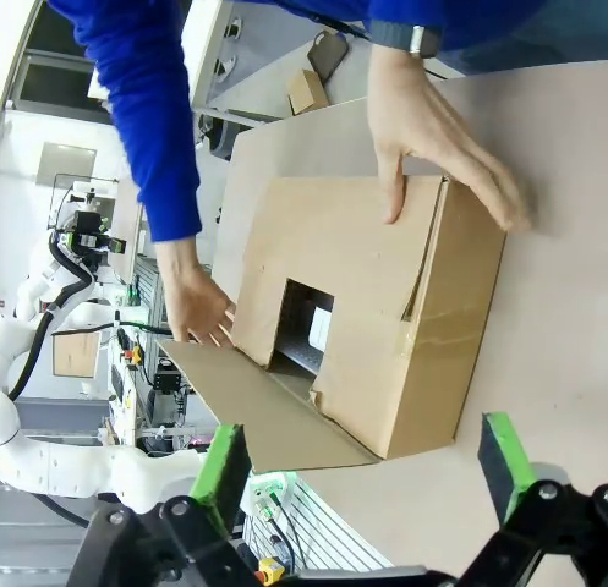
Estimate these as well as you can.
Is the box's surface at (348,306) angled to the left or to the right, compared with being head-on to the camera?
To the left.
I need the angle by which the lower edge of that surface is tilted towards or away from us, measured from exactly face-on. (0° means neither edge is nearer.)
Towards us by 8 degrees.
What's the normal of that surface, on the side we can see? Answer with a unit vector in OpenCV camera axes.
[-0.85, -0.10, -0.52]
